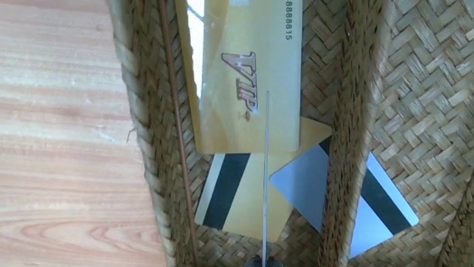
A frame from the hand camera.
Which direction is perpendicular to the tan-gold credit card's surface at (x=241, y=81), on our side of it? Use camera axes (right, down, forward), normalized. x=-0.06, y=0.43, z=-0.90
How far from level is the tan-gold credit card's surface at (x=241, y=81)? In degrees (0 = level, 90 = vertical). 1°
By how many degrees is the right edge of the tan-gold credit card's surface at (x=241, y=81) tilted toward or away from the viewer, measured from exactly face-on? toward by 3°
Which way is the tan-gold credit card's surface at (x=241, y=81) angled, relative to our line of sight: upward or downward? down
